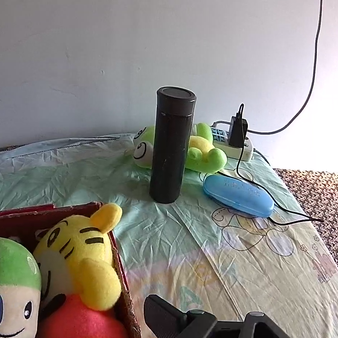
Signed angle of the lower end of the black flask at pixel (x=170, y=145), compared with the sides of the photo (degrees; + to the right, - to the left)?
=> -8
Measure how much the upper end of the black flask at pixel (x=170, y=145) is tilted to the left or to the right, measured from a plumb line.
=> 1 deg left
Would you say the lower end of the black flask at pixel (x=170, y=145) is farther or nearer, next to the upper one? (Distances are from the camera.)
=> farther
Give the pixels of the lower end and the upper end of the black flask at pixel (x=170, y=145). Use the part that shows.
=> (x=161, y=203) and (x=177, y=86)
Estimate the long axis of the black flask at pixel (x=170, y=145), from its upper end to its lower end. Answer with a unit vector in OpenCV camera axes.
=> [-0.15, 0.82, 0.55]
